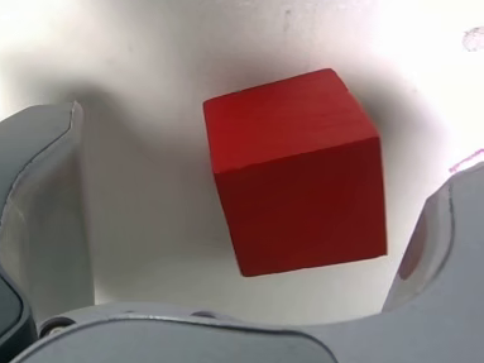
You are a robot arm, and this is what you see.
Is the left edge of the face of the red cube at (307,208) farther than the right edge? Nope.
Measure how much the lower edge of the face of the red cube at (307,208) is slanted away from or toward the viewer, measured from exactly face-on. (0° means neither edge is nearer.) 37 degrees away.
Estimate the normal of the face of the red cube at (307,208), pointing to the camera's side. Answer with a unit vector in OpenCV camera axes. [0.14, 0.55, -0.83]
